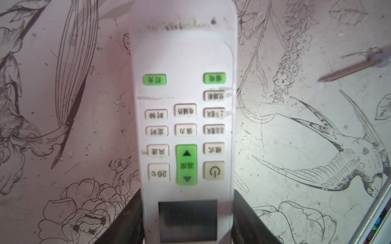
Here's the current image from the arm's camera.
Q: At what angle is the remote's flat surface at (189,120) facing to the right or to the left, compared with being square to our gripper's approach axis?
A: Left by 1°.
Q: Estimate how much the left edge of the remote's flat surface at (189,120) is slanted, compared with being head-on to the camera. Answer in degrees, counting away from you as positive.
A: -1
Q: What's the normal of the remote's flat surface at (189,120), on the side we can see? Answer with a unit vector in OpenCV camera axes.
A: (0.06, 0.14, -0.99)
